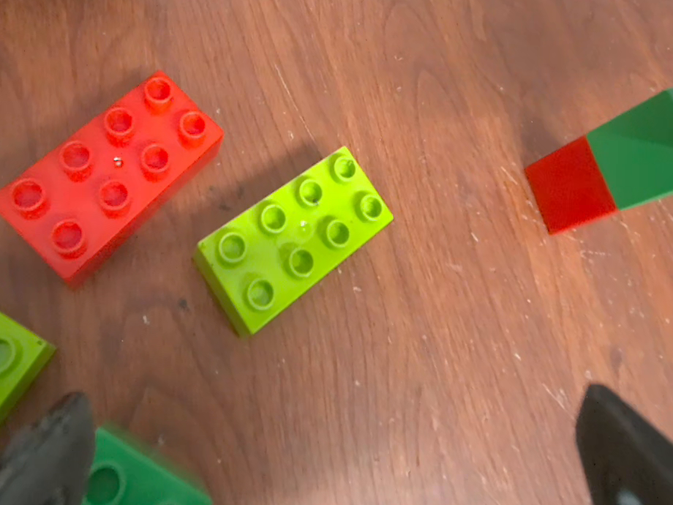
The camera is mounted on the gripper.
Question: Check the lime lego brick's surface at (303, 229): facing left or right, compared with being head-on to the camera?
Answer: right

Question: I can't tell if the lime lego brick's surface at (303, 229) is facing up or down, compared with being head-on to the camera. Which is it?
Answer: up

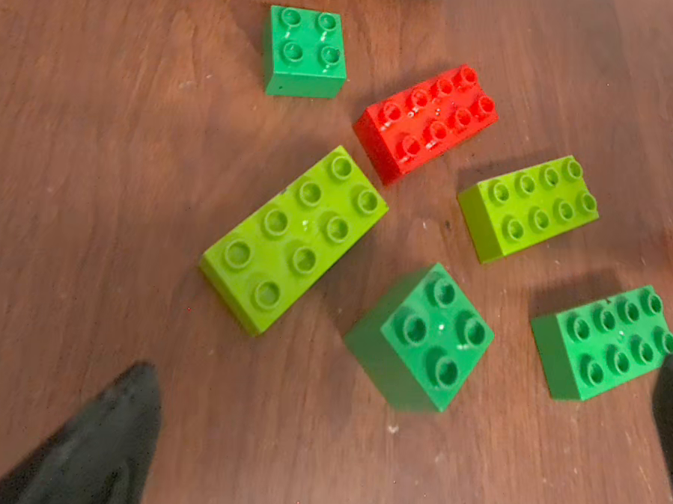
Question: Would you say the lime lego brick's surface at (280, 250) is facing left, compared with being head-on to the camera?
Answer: no

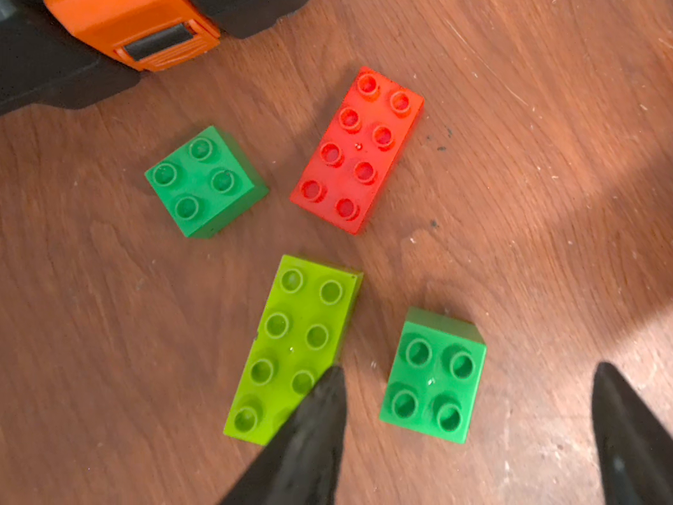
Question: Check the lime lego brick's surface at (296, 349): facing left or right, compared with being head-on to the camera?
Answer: left

